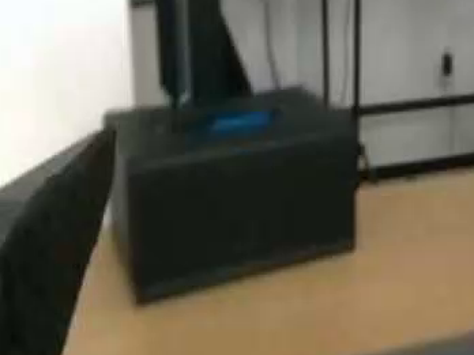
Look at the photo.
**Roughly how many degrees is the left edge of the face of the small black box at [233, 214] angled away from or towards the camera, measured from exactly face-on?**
towards by 20°

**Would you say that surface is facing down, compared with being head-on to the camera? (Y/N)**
Y

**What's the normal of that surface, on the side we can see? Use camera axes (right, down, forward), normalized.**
[0.33, 0.26, -0.91]

